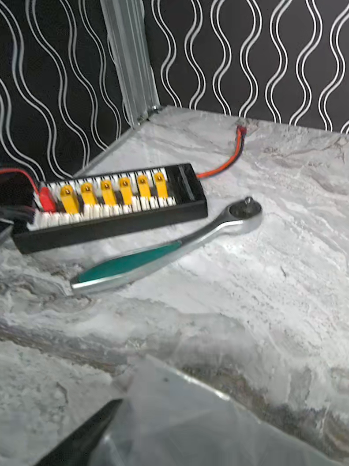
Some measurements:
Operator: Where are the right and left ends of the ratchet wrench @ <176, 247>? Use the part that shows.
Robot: <261, 208> and <73, 294>
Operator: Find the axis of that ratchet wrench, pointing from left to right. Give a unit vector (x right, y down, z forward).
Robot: x=0.89, y=-0.39, z=0.23
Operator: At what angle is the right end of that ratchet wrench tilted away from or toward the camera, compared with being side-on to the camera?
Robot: 14 deg away.
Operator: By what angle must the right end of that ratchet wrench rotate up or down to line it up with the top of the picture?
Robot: Turn it 25 deg down.
